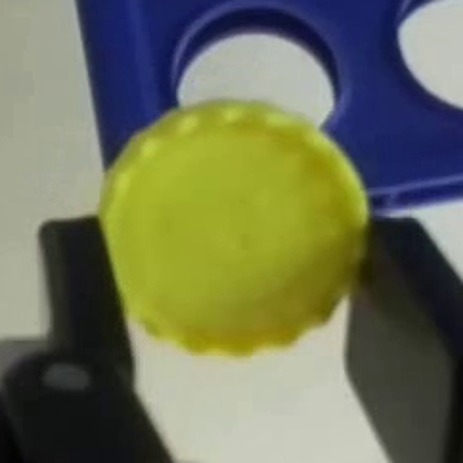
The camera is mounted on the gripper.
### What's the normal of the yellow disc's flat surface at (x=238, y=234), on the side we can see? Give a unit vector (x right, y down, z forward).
(0.12, 0.06, -0.99)

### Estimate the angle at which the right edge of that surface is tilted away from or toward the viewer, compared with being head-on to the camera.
away by 7 degrees

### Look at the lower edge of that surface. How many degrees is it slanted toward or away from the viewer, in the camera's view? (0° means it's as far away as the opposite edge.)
away by 3 degrees

